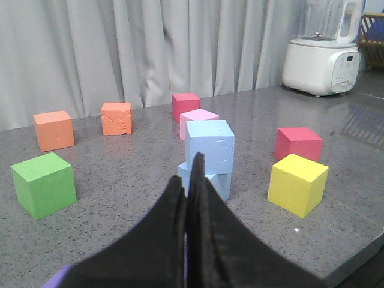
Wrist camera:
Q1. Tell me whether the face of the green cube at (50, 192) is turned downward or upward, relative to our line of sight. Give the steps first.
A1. Normal (right, down, forward): (0.75, 0.30, -0.59)
Result: Down.

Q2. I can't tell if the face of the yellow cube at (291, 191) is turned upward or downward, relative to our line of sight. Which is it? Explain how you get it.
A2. Normal (right, down, forward): (-0.71, 0.29, -0.65)
Result: Down.

